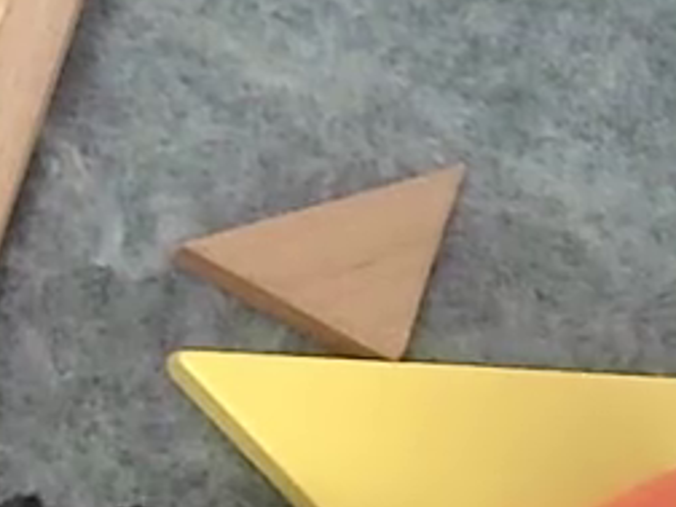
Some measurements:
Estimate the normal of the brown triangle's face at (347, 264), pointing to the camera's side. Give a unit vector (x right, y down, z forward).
[0.39, -0.35, -0.85]
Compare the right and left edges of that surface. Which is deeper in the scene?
the right edge
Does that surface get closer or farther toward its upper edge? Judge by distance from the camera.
farther
